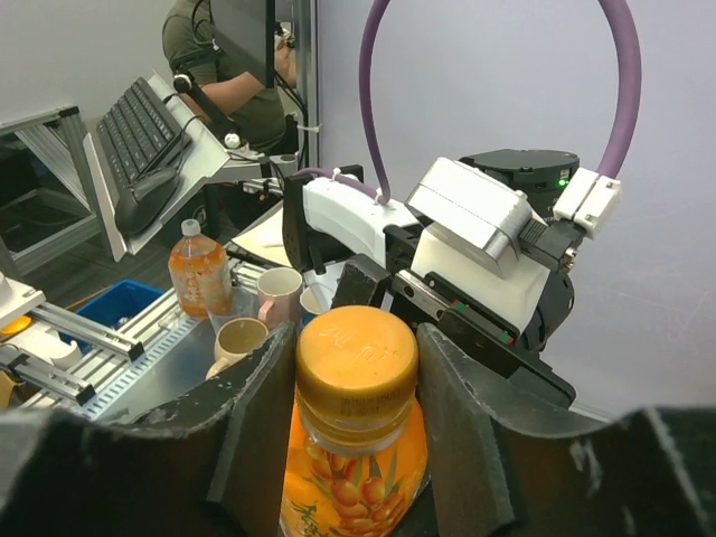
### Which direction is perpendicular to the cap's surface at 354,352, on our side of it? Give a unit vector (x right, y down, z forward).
(-0.02, -0.81, -0.59)

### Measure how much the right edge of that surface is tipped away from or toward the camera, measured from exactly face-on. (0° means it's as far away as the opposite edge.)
Toward the camera by 2 degrees

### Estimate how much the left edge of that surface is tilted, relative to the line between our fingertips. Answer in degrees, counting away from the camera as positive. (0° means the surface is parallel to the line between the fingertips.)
0

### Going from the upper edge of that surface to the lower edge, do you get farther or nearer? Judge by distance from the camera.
Nearer

